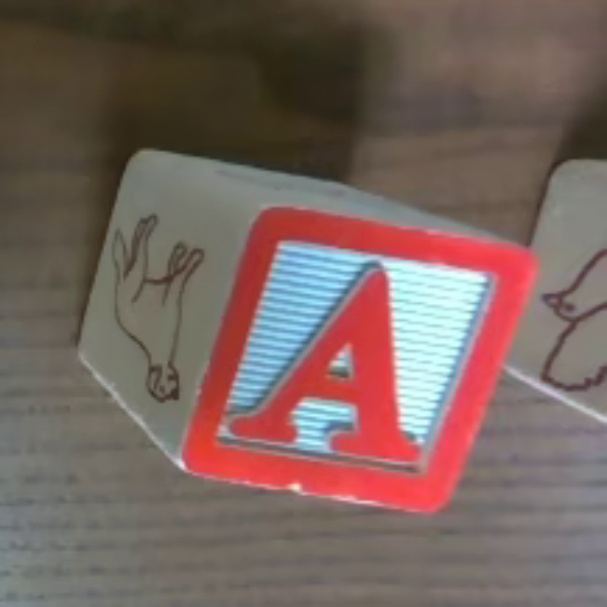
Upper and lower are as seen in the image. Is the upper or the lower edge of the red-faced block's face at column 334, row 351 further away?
The lower edge

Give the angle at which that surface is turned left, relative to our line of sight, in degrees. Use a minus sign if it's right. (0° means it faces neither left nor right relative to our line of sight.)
-34

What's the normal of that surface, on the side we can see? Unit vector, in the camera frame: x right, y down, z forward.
[0.51, 0.31, -0.80]

